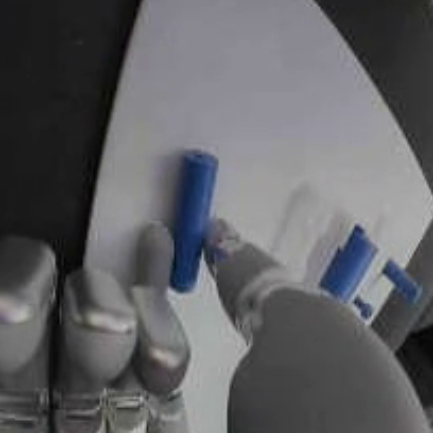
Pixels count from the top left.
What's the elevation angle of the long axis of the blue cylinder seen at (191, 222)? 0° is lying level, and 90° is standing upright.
3°
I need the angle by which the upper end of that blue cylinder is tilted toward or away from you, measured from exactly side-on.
22° toward me
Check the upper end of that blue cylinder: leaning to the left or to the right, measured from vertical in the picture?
To the right
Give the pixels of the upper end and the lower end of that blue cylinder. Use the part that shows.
(201, 152) and (180, 292)
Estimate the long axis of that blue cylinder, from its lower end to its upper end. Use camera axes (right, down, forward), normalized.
x=0.21, y=-0.92, z=-0.32
